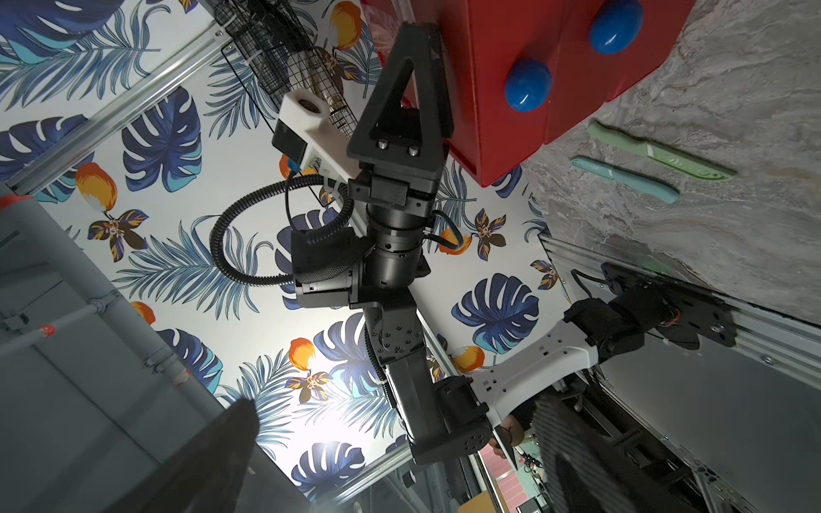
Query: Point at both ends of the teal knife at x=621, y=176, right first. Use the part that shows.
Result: x=678, y=197 and x=572, y=158
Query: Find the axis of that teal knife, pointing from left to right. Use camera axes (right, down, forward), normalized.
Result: [0.28, 0.52, -0.80]
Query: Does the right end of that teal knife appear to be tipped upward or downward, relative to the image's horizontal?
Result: Downward
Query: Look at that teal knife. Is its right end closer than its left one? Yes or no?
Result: Yes
